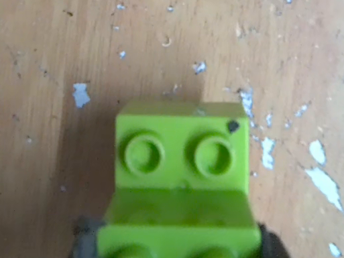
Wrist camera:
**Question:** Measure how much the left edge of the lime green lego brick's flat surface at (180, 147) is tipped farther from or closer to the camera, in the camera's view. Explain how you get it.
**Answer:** Normal (right, down, forward): x=0.01, y=0.16, z=-0.99
Result: 1° closer.

